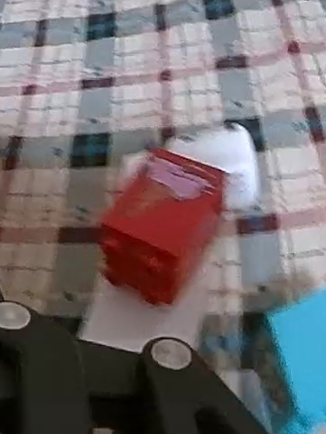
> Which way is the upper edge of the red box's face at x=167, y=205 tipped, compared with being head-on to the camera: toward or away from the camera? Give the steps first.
Normal (right, down, forward): (-0.01, -0.60, -0.80)
Result: away from the camera
